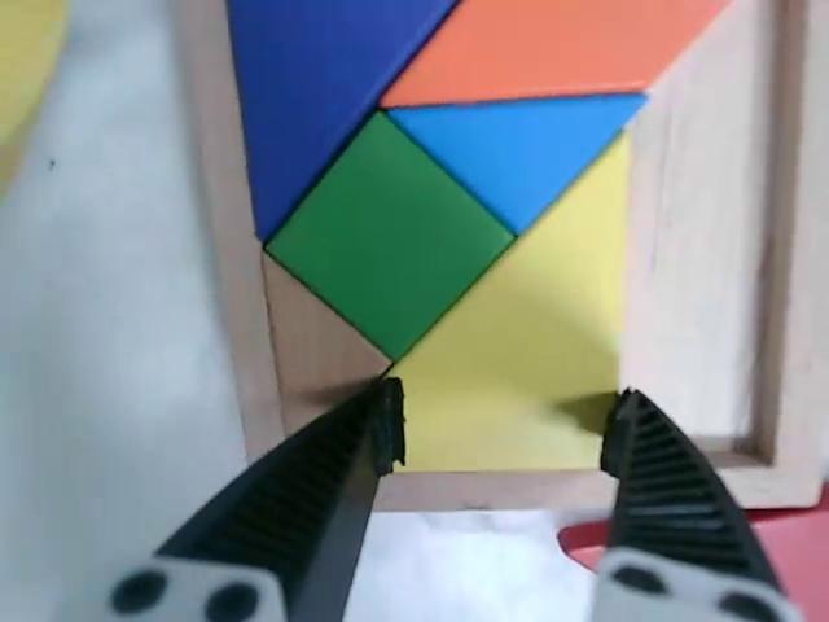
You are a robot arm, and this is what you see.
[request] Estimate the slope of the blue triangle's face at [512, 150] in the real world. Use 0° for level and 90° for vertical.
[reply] 1 degree
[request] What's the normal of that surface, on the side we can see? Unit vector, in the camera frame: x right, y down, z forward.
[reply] x=-0.07, y=0.27, z=-0.96
